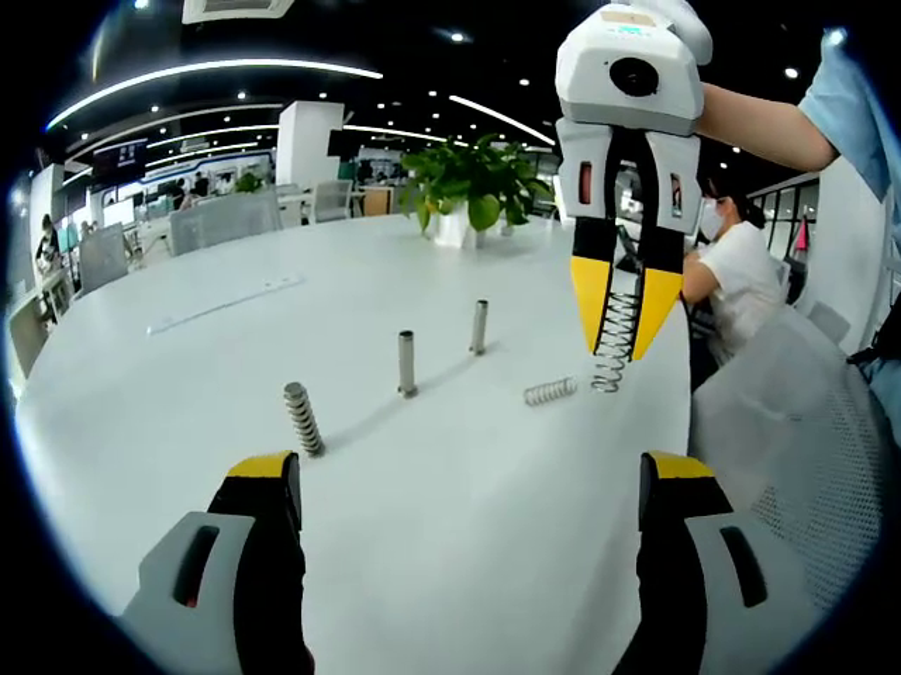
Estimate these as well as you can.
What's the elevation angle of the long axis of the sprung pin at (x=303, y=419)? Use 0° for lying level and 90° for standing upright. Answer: 90 degrees
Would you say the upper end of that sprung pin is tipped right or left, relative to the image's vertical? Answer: left
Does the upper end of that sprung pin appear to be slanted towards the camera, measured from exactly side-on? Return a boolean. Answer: true
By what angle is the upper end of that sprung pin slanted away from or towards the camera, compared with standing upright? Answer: 0 degrees
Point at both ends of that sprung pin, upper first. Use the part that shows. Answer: (x=291, y=382) and (x=316, y=455)
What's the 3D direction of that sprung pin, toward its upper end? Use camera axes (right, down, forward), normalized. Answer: (0.07, -0.87, -0.49)
